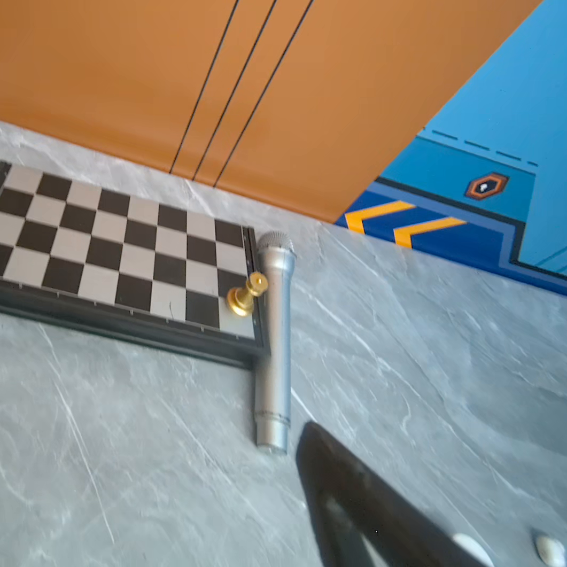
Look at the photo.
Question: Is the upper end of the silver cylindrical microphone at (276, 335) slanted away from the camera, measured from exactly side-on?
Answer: yes

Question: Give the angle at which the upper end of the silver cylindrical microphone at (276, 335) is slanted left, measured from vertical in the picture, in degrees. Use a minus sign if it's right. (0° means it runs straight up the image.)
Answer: -2

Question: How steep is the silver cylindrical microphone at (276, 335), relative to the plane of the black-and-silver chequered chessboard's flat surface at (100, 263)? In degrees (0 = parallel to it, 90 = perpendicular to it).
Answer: 4 degrees

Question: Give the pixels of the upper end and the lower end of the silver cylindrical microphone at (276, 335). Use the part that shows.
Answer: (280, 231) and (272, 452)

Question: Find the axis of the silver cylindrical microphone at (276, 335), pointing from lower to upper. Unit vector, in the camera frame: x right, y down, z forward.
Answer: [0.04, -0.82, 0.57]

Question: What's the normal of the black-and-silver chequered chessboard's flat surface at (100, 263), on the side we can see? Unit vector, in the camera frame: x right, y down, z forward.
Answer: [0.52, -0.53, -0.67]

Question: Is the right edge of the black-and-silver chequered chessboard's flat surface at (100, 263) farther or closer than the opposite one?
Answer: farther

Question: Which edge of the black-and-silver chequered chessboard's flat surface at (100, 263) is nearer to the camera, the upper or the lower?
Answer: lower

